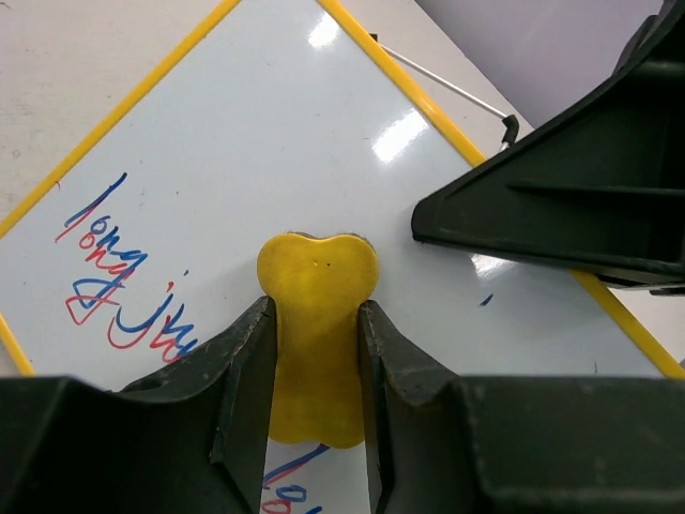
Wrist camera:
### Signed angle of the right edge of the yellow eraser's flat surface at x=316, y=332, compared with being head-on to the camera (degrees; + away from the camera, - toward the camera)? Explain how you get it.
Normal (right, down, forward): [-0.02, 0.04, -1.00]
Result: -5

